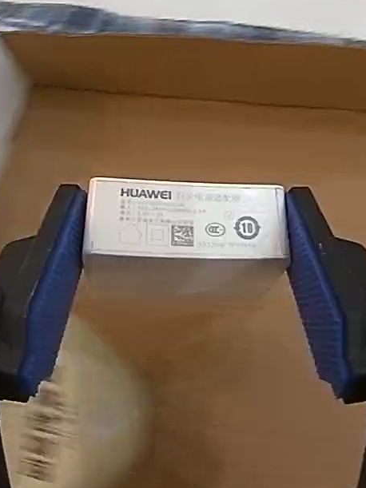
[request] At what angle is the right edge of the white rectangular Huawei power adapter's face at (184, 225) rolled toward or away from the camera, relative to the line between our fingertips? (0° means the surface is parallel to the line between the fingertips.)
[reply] 5 deg away
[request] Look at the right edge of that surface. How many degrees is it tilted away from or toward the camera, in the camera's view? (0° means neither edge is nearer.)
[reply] 6 deg away
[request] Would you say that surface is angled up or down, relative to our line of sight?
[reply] up
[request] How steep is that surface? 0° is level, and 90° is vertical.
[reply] 12 deg
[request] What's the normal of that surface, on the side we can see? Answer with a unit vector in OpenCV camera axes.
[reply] [0.09, -0.30, -0.95]
